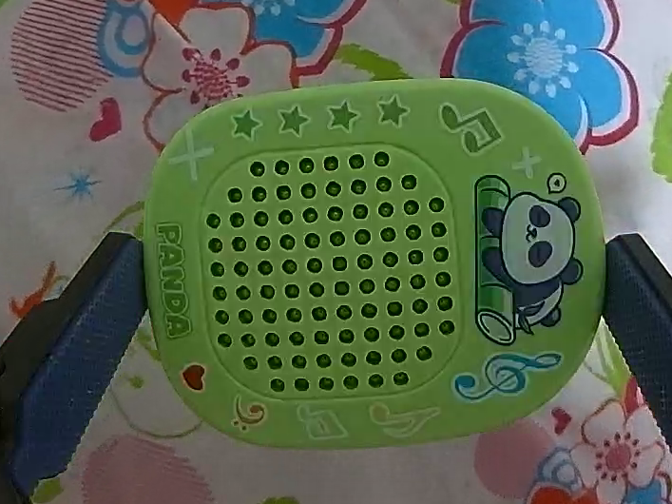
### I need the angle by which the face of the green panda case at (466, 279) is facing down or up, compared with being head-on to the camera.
8° down

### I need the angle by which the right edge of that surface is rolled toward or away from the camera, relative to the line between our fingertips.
1° toward the camera

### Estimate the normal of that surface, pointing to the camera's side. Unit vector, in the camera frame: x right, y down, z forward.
x=-0.08, y=0.08, z=-0.99

